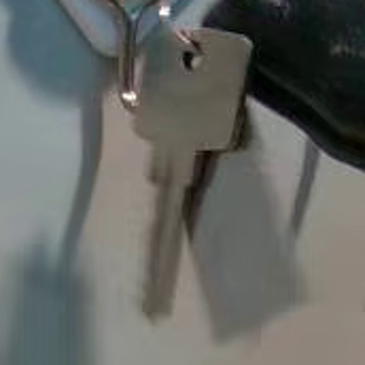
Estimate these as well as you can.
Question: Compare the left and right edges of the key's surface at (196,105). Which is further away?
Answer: The left edge

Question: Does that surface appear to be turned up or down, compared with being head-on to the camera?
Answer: Down

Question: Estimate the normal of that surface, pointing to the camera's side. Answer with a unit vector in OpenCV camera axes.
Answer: [-0.77, 0.28, -0.57]

